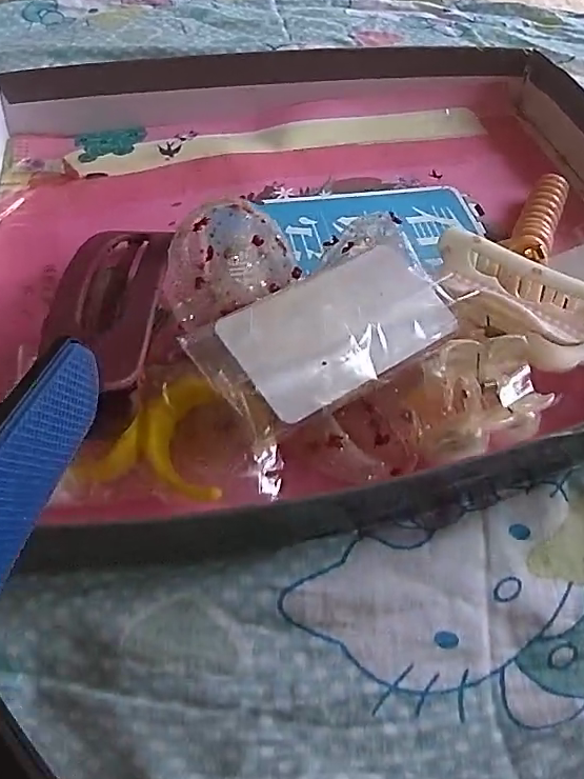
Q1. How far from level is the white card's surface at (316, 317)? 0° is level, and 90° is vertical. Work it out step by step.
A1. Normal (right, down, forward): x=0.10, y=-0.47, z=-0.88
Up: x=0.04, y=-0.55, z=-0.84
Result: 6 deg

